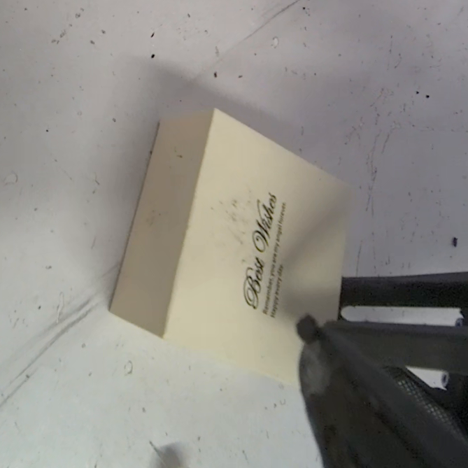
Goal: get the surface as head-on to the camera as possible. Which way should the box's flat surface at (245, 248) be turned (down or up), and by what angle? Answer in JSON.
{"turn": "up", "degrees": 4}
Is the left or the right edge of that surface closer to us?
left
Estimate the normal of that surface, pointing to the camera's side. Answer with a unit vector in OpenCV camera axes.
x=0.69, y=0.03, z=-0.72
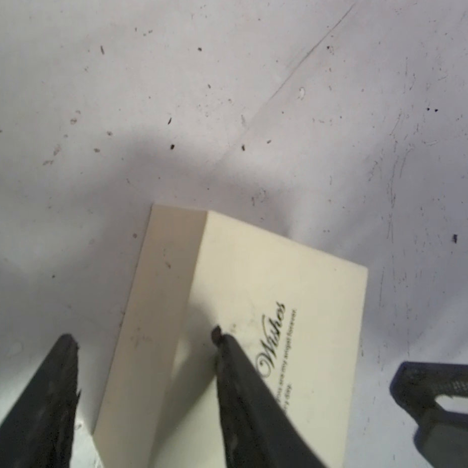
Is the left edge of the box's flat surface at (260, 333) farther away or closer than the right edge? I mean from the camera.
closer
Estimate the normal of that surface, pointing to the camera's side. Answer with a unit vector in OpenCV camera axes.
x=0.64, y=0.10, z=-0.76
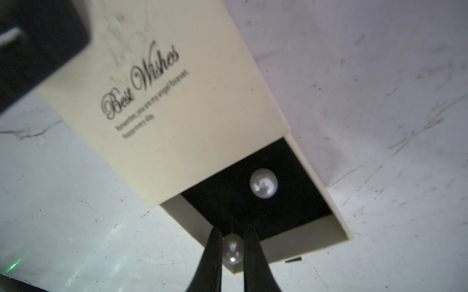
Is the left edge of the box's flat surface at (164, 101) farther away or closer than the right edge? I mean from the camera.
farther away
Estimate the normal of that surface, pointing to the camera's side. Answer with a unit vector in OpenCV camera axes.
x=-0.11, y=0.43, z=-0.89
